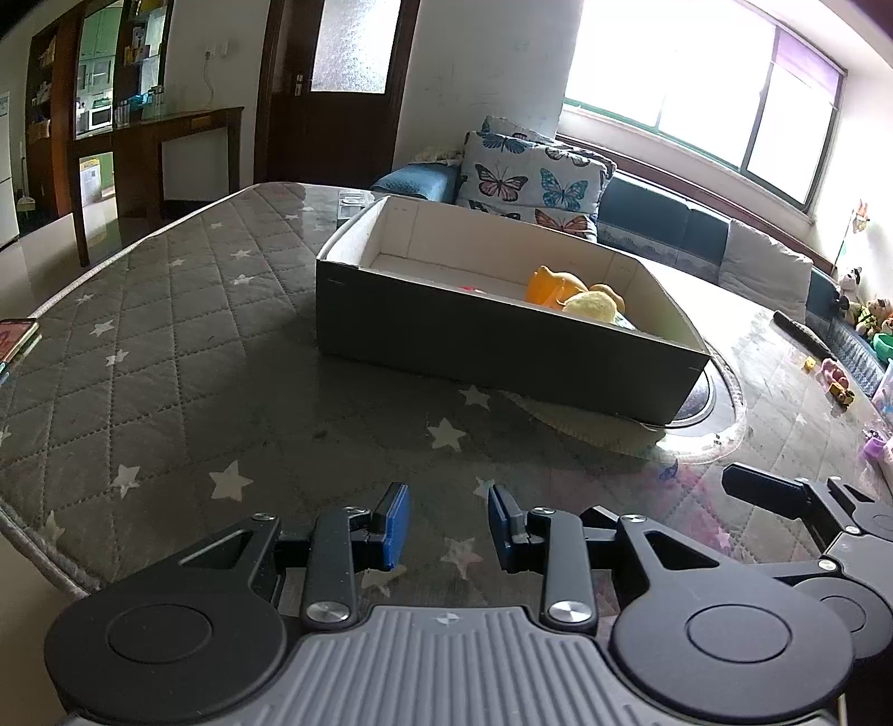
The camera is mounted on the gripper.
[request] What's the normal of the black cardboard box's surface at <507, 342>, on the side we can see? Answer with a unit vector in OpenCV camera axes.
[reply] x=-0.09, y=0.61, z=-0.79
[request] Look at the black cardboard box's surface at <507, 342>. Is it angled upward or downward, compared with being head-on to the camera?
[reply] Down
